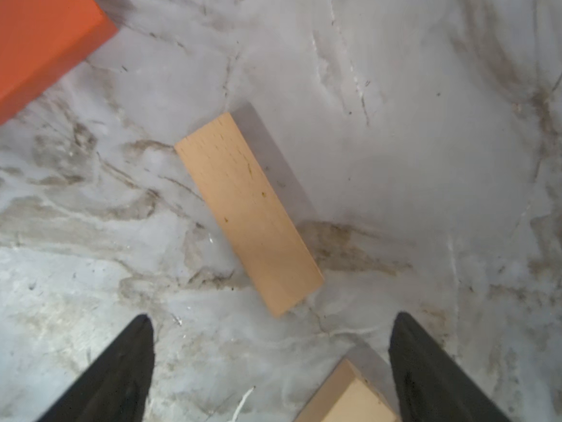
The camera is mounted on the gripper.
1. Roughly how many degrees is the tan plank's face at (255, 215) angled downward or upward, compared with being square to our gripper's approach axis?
Up by 29°.
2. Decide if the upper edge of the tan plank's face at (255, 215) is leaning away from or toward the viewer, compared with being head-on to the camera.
Toward.
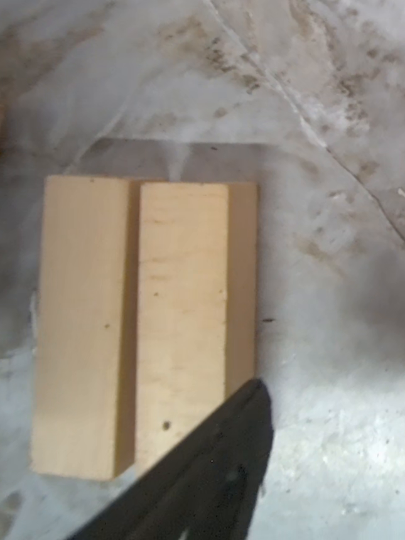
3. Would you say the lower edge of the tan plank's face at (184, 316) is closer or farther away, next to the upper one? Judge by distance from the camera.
Farther away.
